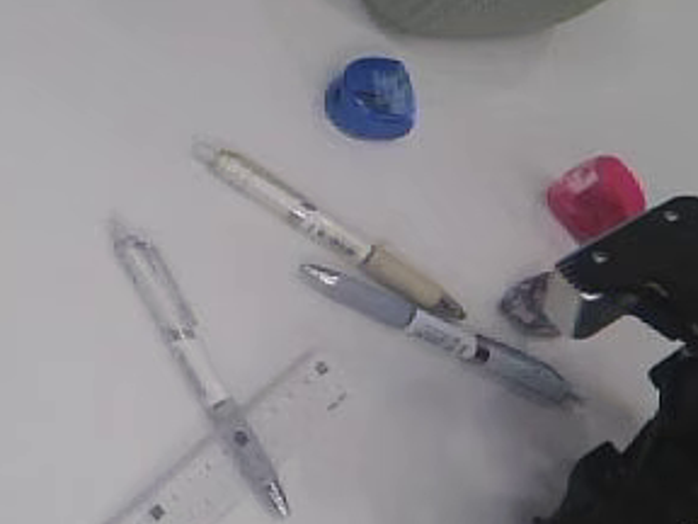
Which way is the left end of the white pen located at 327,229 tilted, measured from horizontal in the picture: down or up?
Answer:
up
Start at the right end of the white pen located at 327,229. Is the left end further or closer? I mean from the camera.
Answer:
closer
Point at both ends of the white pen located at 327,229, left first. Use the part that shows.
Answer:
195,145 and 463,317
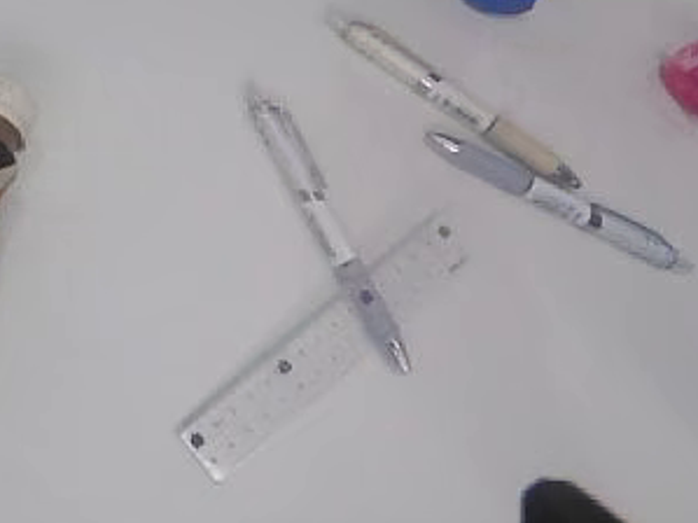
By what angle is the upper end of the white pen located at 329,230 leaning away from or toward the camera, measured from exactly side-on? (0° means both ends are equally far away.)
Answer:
6 deg away
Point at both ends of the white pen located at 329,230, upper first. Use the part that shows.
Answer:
256,88 and 404,373
